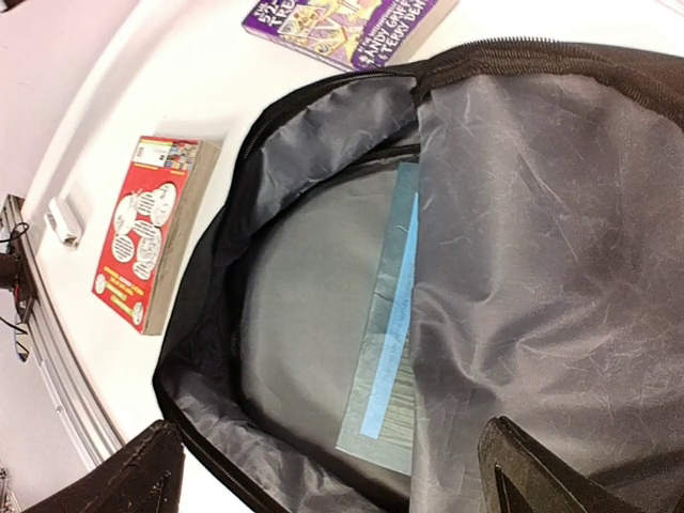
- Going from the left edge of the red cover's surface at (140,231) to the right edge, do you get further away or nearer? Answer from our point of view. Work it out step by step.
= Normal (right, down, forward): (-0.39, -0.16, -0.91)
Result: Nearer.
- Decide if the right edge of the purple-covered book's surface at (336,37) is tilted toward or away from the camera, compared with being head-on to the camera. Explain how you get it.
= Normal (right, down, forward): (-0.37, -0.13, -0.92)
Result: Toward the camera.
